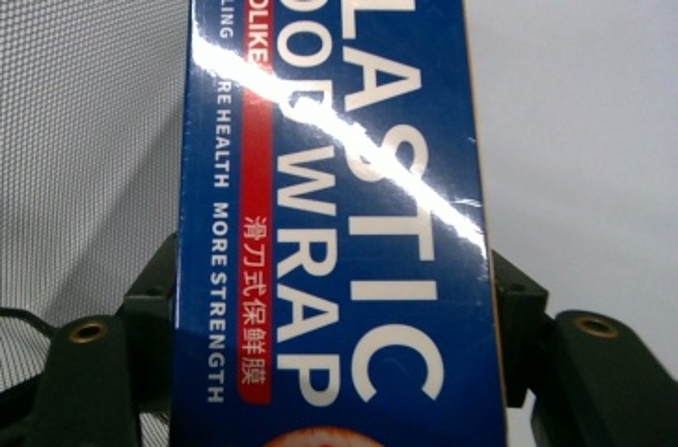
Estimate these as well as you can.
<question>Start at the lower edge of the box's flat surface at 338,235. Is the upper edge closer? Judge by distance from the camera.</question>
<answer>nope</answer>
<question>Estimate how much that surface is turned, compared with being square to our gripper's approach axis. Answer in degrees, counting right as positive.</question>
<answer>-3</answer>
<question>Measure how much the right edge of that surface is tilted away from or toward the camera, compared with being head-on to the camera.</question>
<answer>6 degrees away</answer>
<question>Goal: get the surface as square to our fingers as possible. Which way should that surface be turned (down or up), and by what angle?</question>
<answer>turn it 30 degrees down</answer>
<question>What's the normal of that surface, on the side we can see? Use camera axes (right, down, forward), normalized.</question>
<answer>x=0.10, y=-0.21, z=-0.97</answer>
